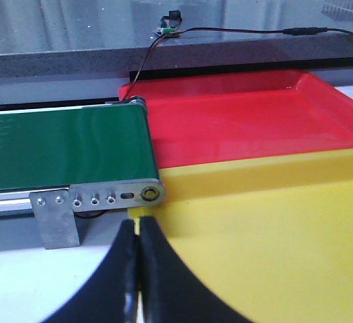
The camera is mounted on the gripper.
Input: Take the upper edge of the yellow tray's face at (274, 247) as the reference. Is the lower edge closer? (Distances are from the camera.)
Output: Yes
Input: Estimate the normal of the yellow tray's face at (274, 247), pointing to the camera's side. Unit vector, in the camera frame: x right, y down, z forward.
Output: x=0.02, y=-0.82, z=-0.58
